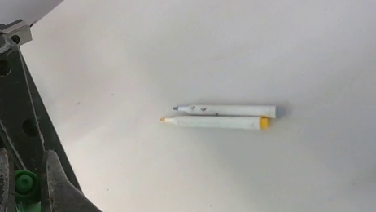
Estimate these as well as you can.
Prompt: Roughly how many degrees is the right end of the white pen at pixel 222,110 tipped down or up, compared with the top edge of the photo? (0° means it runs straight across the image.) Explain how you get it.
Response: Ends: right 277,111; left 173,109
Result: 1 degree down

